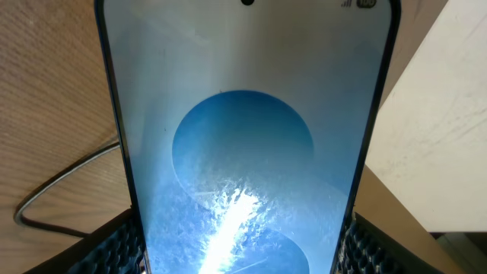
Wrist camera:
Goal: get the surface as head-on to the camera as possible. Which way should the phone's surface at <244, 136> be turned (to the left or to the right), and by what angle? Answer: 0 degrees
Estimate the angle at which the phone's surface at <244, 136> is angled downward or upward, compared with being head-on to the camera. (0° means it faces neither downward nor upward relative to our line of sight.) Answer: 20 degrees down
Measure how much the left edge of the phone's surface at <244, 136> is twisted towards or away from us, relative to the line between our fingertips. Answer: 0 degrees
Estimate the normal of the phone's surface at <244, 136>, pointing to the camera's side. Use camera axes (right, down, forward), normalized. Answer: [-0.01, 0.35, -0.94]
